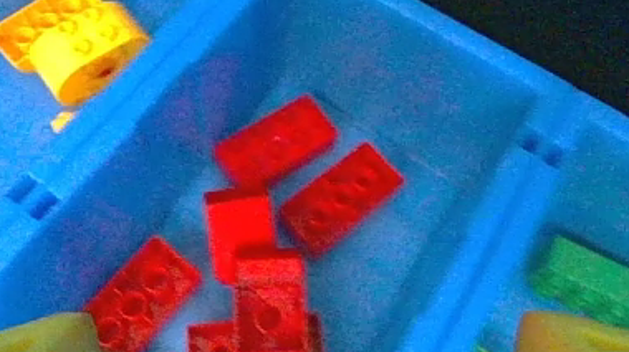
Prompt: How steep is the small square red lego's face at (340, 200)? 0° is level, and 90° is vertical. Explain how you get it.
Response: Normal (right, down, forward): (0.12, -0.33, -0.94)
Up: (0.08, -0.39, -0.92)
Result: 4°

